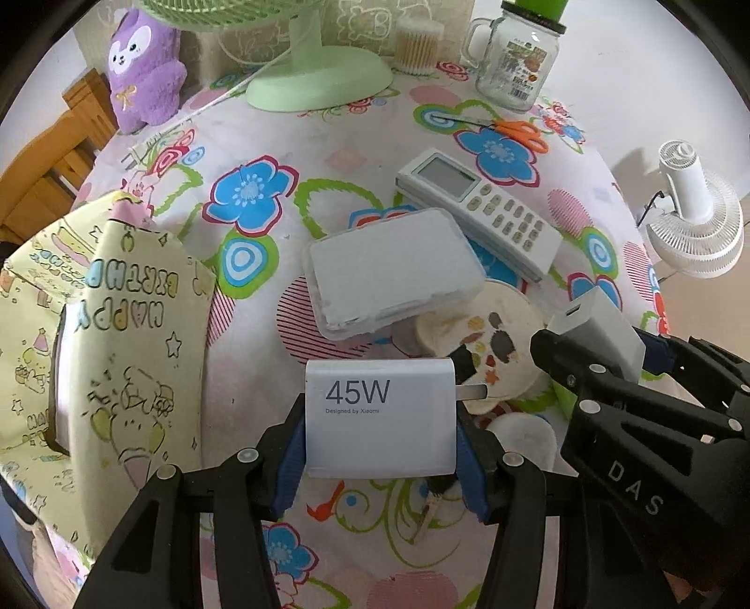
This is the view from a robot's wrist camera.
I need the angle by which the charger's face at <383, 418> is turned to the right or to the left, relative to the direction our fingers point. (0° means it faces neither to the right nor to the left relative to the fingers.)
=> 0°.
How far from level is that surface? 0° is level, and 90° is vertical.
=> 2°.
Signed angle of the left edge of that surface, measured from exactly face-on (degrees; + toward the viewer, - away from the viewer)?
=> 2
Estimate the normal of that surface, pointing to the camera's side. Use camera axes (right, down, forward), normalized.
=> x=0.01, y=-0.32, z=-0.95
